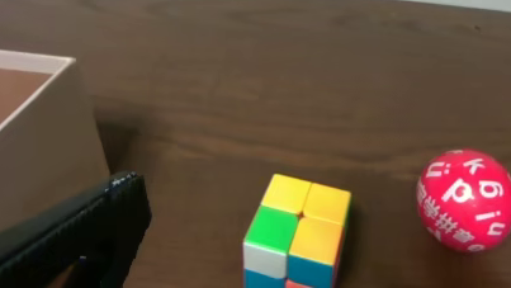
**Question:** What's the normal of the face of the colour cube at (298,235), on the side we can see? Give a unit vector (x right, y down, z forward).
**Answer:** [-0.03, -0.74, -0.67]

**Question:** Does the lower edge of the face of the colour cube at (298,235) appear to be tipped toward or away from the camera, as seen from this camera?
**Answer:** Toward

